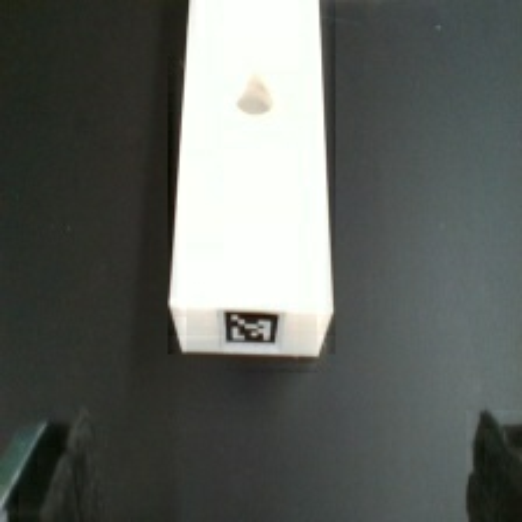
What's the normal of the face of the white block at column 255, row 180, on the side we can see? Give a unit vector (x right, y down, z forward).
(0.04, -0.45, -0.89)
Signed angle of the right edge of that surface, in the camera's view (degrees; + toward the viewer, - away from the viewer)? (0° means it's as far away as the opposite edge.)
-2
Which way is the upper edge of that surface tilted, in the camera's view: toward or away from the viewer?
Away.
